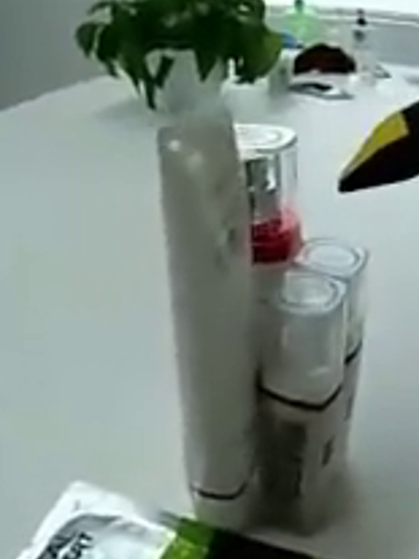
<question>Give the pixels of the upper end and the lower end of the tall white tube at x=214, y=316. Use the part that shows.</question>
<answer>x=196, y=107 and x=224, y=526</answer>
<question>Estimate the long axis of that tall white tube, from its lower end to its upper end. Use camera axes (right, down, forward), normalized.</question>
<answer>x=-0.06, y=-0.89, z=-0.46</answer>
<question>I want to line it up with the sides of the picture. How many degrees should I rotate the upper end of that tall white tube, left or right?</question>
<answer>Turn it 4° right</answer>
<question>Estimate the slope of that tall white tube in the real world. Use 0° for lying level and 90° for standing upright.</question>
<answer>89°</answer>
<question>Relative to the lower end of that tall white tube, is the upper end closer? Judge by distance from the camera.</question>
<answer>Yes</answer>
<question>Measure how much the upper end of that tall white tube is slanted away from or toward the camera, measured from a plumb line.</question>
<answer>1° away from the camera</answer>
